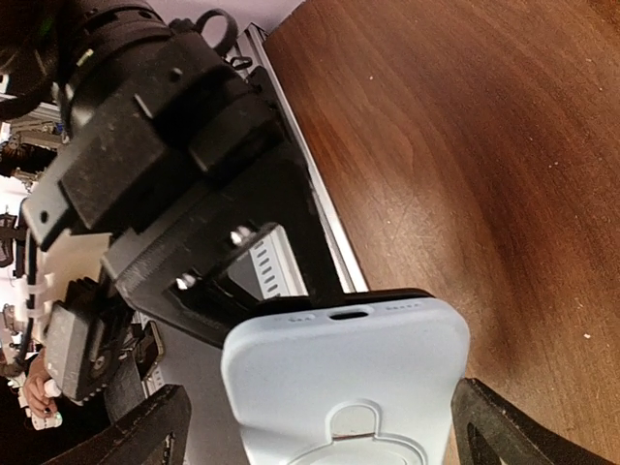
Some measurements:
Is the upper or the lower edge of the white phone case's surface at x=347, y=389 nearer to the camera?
Upper.
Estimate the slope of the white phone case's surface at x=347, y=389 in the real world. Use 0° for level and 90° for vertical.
45 degrees.
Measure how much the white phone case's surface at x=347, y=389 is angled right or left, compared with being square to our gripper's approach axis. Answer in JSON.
{"direction": "right", "degrees": 4}
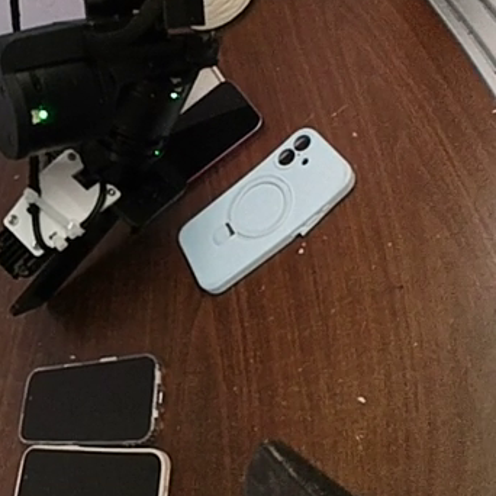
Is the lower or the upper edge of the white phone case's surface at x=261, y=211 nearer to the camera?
Lower.
